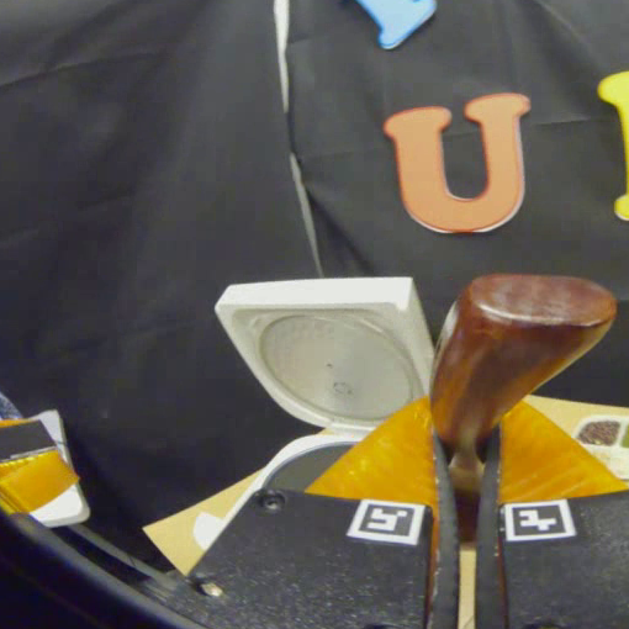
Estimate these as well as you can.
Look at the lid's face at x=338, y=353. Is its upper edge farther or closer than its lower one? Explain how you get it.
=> Normal (right, down, forward): x=-0.42, y=0.60, z=-0.68
Result: closer
